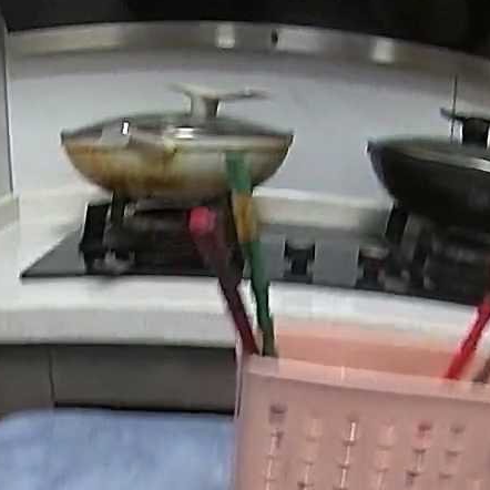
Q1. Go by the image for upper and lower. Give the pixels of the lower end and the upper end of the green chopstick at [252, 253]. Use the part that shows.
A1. [271, 355] and [231, 152]

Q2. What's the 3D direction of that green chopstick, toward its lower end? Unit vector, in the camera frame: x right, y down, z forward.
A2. (0.17, 0.95, 0.25)

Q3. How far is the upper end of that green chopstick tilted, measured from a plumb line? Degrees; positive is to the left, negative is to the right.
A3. 13

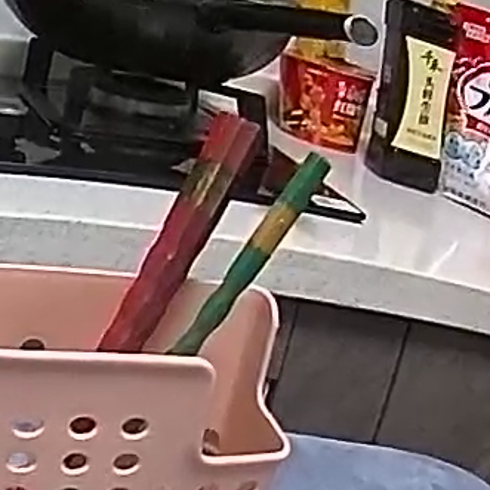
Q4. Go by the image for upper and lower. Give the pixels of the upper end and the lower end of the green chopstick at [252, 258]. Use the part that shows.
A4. [324, 155] and [176, 360]

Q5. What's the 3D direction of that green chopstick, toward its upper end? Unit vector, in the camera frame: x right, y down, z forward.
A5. (0.61, -0.79, -0.02)

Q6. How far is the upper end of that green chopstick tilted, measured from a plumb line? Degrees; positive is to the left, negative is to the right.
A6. -24

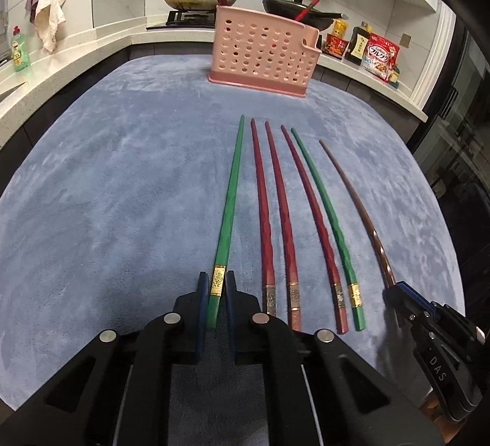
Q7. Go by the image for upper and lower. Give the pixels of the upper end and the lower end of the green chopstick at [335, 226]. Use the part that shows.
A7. [292, 128] and [360, 330]

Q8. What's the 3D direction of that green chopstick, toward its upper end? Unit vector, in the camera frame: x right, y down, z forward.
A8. (-0.12, -0.85, 0.51)

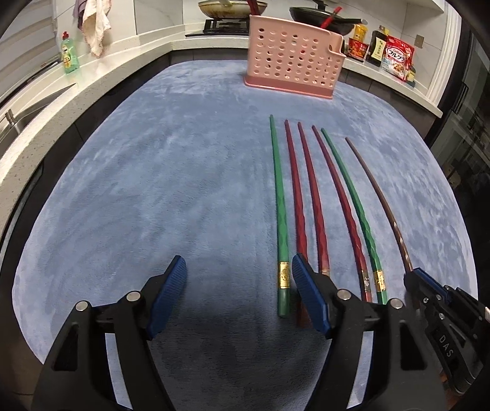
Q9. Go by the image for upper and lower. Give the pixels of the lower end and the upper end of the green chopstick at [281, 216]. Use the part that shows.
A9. [283, 317] and [271, 114]

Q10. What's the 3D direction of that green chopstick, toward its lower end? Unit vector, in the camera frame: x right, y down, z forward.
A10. (-0.05, 0.82, -0.57)

